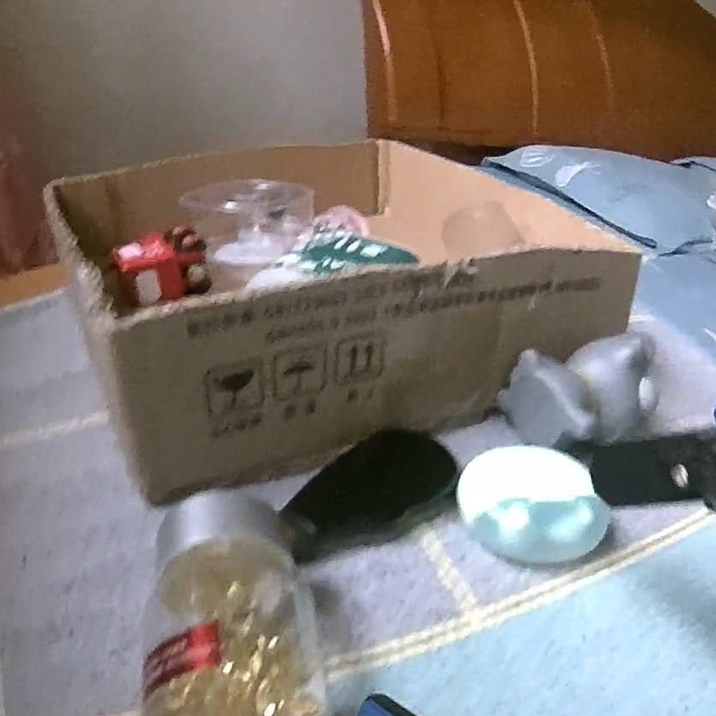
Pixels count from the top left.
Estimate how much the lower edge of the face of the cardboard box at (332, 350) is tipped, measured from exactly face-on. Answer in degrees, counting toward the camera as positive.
-30
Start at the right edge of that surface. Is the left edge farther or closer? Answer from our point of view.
Closer
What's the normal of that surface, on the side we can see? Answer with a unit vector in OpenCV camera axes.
(0.49, 0.45, -0.74)
